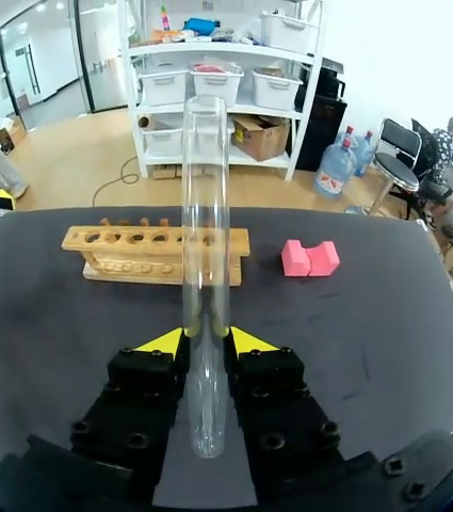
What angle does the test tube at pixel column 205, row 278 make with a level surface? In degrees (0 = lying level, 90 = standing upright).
32°
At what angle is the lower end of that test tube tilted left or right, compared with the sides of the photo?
1° right
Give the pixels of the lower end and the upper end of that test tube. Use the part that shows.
column 210, row 458 and column 205, row 96
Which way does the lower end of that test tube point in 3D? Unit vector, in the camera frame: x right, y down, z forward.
x=0.01, y=1.00, z=-0.01
